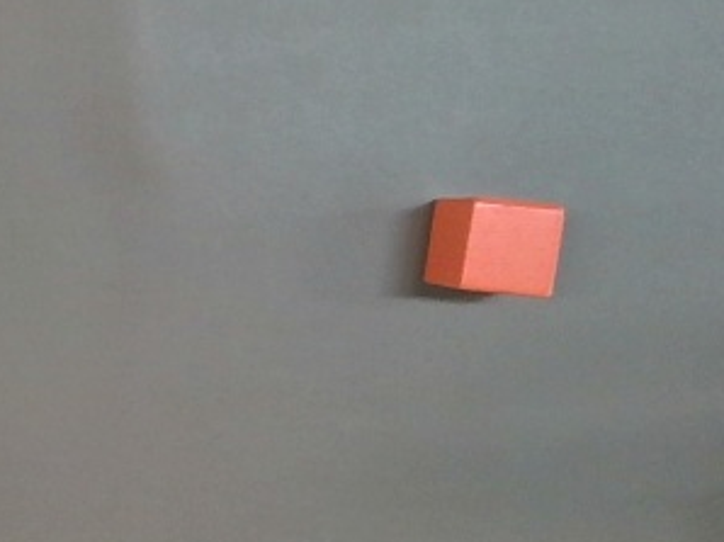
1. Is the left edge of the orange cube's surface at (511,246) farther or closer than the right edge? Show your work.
Normal (right, down, forward): (0.35, 0.02, -0.94)
Result: Closer
